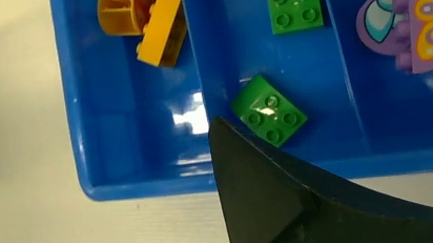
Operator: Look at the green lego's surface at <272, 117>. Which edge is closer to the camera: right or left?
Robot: Right
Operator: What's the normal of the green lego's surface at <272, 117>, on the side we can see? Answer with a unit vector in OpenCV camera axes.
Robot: (-0.29, -0.01, -0.96)
